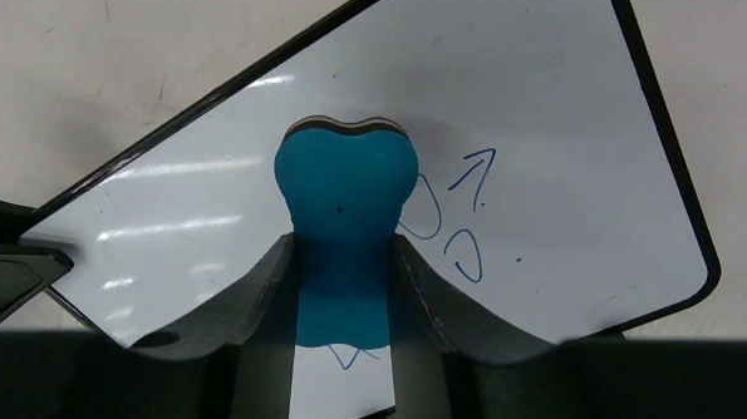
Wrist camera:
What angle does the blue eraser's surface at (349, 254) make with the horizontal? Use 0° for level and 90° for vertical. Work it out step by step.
Normal (right, down, forward): (0.06, 0.45, -0.89)
Up: (-0.31, -0.05, -0.95)
Result: 37 degrees
